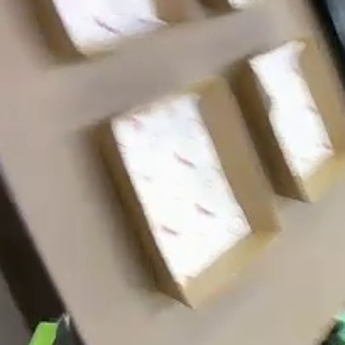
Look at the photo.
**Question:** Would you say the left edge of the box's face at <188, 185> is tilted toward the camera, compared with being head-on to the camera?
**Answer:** Yes.

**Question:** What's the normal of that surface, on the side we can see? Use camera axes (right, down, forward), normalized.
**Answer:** x=0.68, y=-0.17, z=-0.71

